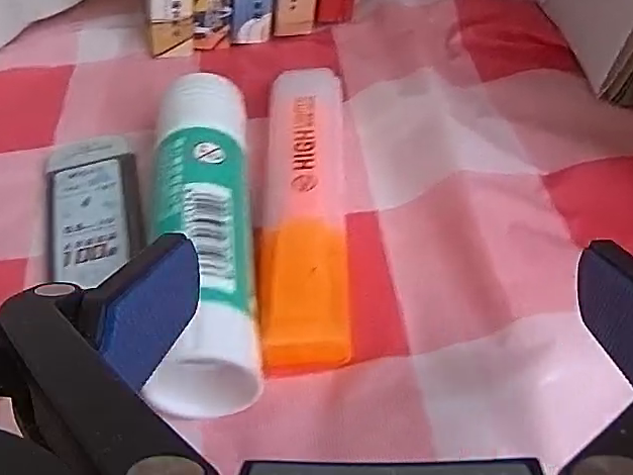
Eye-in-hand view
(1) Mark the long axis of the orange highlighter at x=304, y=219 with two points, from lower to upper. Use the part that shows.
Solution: x=303, y=370 and x=308, y=69
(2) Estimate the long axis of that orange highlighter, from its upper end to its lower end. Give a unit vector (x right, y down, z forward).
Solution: (0.00, 0.74, -0.67)
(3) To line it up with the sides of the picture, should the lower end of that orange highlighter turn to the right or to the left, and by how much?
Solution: turn it right by 1°
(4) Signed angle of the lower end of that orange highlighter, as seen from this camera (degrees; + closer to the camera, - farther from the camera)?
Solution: 46
